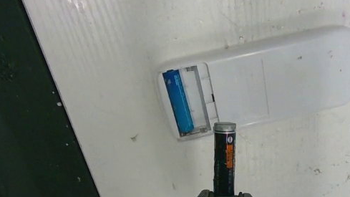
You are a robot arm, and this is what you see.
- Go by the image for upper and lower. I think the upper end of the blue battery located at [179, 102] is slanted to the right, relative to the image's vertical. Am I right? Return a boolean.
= False
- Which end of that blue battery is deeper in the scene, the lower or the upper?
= Lower.
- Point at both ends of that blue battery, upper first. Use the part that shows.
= [169, 70] and [188, 133]
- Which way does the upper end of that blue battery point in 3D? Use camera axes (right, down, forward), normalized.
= [-0.26, -0.92, -0.31]
